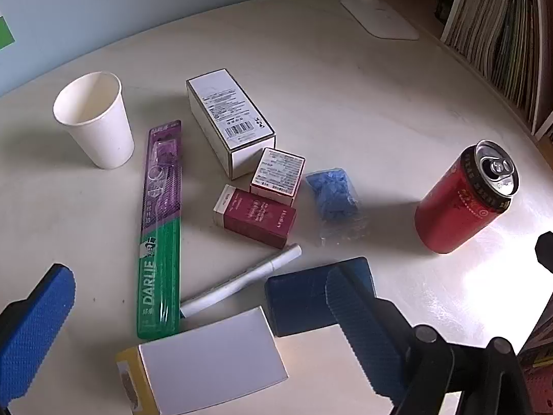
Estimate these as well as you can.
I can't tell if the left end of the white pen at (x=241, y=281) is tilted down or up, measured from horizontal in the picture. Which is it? Down
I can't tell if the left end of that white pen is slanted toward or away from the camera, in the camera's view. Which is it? Toward the camera
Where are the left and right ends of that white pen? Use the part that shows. (x=180, y=312) and (x=300, y=247)
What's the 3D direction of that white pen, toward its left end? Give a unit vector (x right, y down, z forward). (-0.83, 0.45, -0.34)
